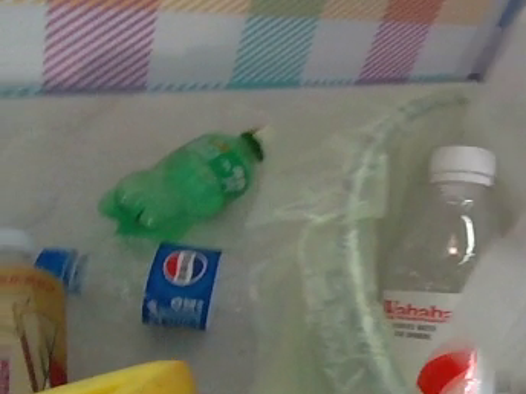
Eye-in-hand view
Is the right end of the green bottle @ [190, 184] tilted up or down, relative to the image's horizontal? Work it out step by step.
Ends: right [262, 144]; left [112, 229]
Result: Up
